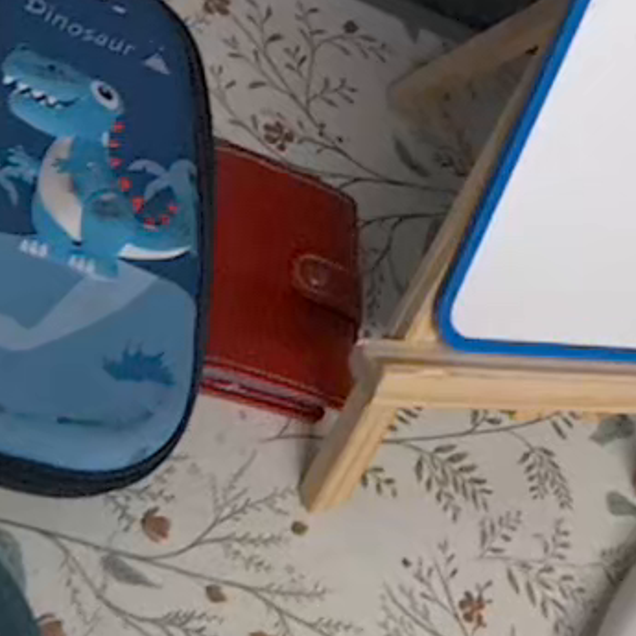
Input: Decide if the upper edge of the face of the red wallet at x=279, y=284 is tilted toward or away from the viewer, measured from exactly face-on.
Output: Away.
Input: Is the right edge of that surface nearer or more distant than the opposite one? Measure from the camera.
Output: More distant.
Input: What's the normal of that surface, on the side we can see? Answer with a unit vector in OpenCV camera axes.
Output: x=0.50, y=-0.46, z=-0.74
